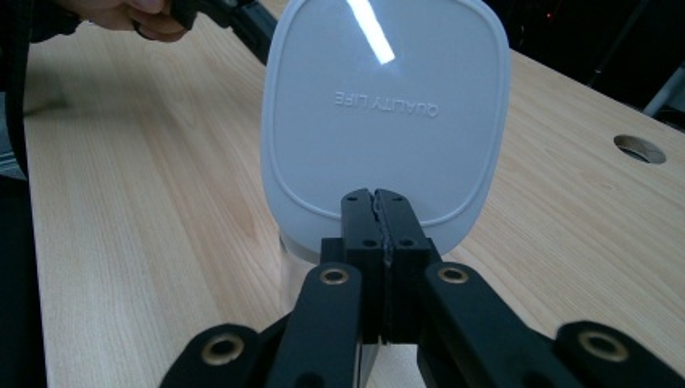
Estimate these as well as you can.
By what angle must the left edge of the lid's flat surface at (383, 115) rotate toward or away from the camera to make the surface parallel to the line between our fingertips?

Turn it away from the camera by 1 degree

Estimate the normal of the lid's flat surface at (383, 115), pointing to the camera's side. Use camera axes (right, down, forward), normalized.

x=0.02, y=0.10, z=-0.99

